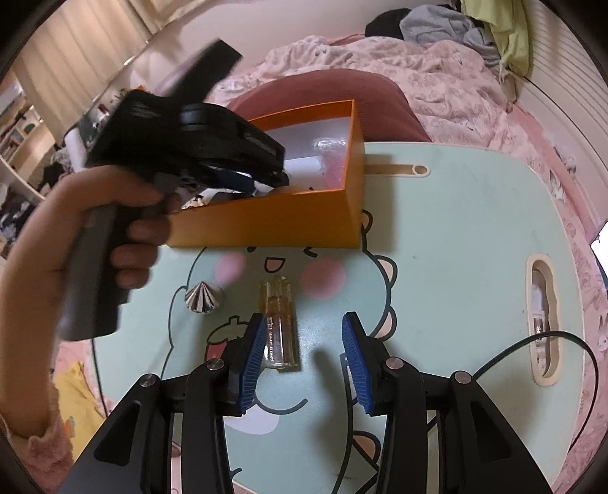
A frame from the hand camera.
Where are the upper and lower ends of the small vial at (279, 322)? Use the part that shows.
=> (274, 275) and (285, 369)
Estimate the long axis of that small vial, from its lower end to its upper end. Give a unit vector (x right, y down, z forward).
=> x=-0.14, y=-0.85, z=0.51
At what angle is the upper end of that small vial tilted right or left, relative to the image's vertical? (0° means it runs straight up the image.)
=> 7 degrees left.
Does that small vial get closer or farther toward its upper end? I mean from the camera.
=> Farther.
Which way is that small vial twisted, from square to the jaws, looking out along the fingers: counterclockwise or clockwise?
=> Counterclockwise.
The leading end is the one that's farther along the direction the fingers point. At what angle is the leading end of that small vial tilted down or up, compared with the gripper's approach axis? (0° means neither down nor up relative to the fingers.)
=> 47 degrees up.
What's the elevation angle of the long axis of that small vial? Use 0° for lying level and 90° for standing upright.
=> 4 degrees.
